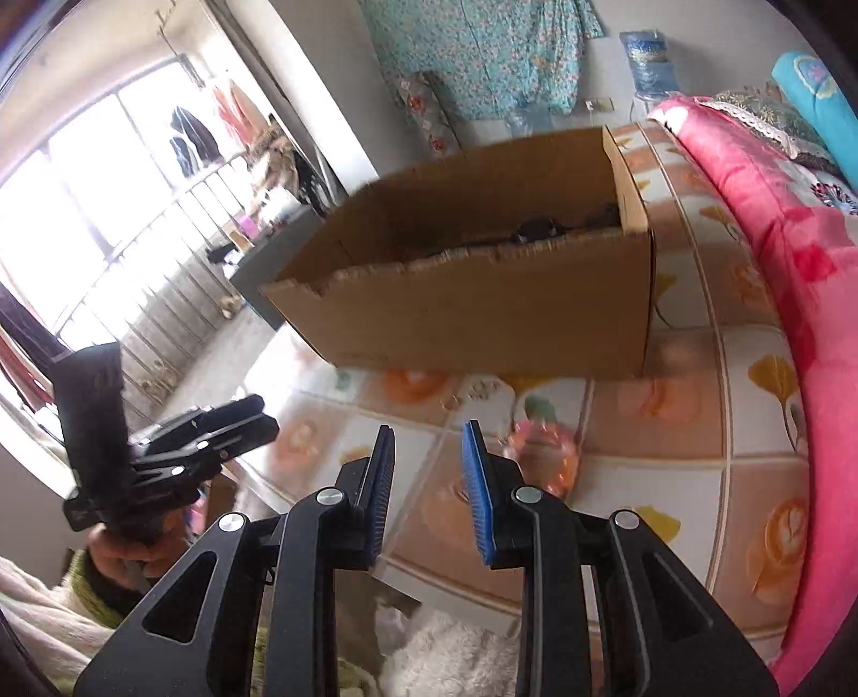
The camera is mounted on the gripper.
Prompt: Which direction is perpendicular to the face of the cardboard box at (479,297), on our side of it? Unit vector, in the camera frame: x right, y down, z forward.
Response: (-0.33, 0.79, -0.52)

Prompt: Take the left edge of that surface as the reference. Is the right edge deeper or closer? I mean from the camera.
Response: closer

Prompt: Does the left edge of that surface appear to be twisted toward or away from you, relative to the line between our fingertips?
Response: away from me

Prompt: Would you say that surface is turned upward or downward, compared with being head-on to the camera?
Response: downward

